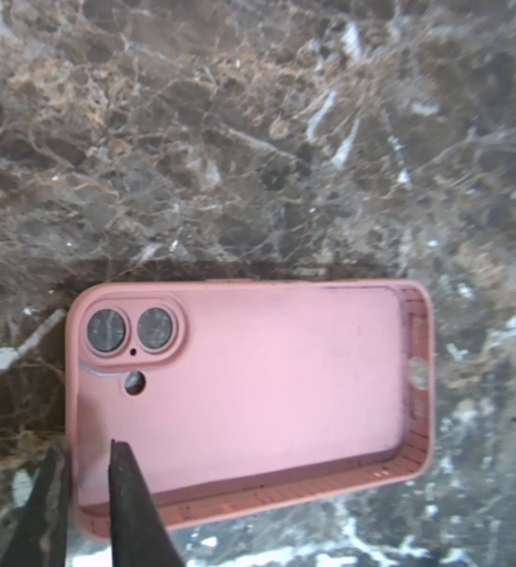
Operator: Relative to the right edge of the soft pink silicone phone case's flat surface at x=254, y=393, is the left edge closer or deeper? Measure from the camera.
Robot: Closer.
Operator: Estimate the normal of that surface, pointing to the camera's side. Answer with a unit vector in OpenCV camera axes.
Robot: [0.66, 0.00, -0.75]
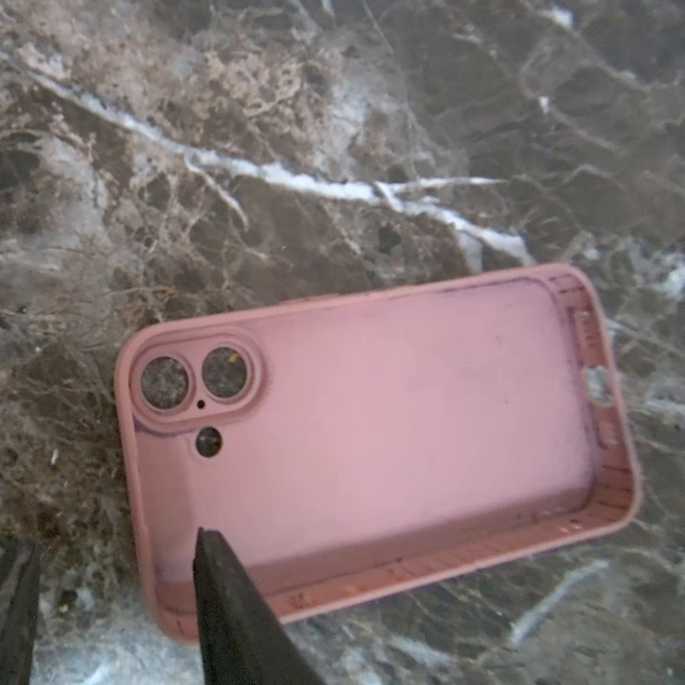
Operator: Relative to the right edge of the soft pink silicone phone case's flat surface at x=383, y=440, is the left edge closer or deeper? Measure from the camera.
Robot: Closer.
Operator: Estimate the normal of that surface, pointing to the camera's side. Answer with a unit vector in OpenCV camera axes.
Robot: [0.60, -0.07, -0.80]
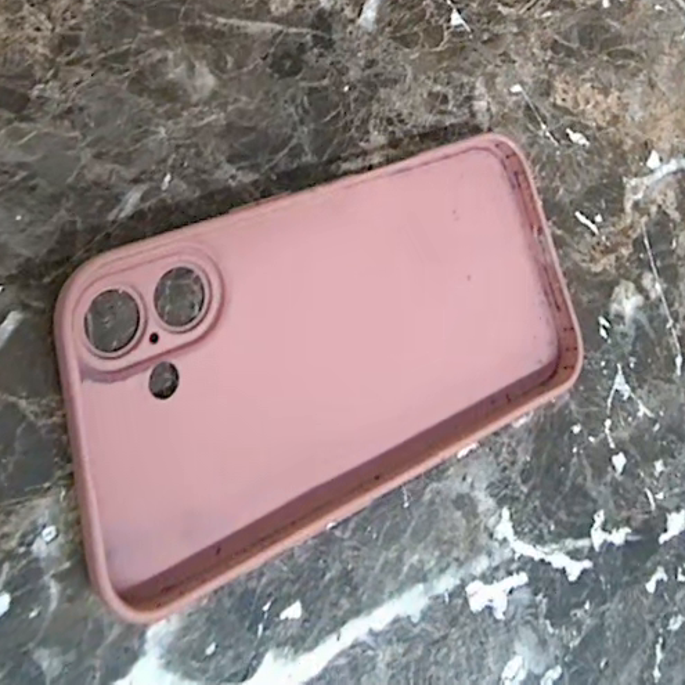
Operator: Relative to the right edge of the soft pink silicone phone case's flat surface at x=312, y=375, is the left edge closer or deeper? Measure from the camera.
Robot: Closer.
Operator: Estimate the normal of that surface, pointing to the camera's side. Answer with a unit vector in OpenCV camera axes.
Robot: [0.43, -0.06, -0.90]
